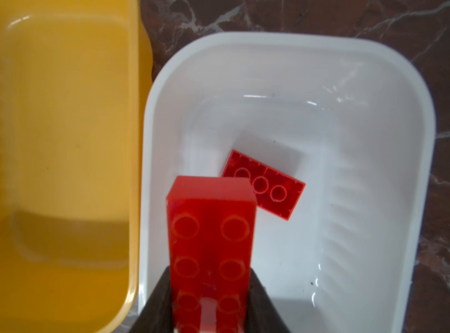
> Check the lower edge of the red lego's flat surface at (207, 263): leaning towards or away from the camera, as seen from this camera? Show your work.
Normal (right, down, forward): x=0.06, y=0.22, z=-0.97
Result: Away.
